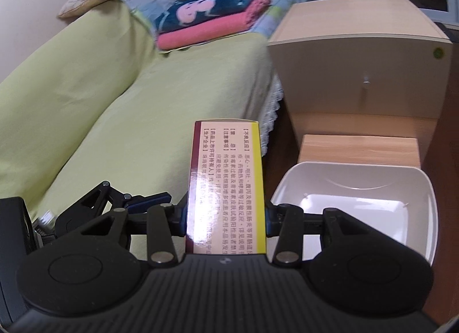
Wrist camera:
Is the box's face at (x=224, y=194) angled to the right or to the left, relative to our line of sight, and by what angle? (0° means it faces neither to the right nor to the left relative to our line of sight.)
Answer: 0°.
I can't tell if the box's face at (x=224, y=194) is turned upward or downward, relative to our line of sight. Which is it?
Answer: Up.
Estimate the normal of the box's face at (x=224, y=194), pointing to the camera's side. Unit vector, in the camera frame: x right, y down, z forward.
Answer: x=0.02, y=-0.40, z=-0.92
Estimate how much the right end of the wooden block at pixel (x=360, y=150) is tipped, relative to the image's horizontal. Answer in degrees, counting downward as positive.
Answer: 3
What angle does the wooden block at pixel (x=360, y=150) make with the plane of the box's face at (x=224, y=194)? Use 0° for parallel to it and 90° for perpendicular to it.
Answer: 28°.
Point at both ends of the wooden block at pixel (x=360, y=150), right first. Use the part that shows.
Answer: (x=421, y=154) and (x=298, y=146)
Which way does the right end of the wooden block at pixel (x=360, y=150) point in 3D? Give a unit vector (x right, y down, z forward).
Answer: x=0.84, y=0.11, z=-0.53
